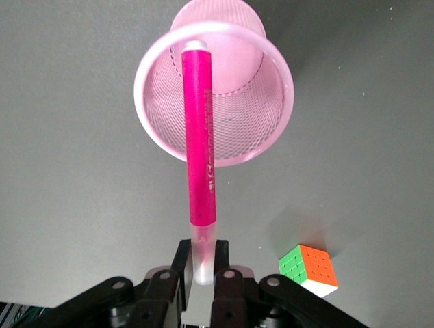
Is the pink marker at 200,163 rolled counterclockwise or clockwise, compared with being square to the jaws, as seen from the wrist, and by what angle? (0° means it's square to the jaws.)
0 degrees
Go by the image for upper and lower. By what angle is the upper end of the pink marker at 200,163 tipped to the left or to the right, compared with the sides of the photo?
Left by 3 degrees
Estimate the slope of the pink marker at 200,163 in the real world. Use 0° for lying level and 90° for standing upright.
27 degrees
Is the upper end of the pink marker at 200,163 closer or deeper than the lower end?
Closer
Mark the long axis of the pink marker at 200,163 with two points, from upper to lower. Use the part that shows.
195,40 and 206,284
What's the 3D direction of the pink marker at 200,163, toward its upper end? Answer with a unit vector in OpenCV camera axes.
(-0.03, -0.97, -0.24)
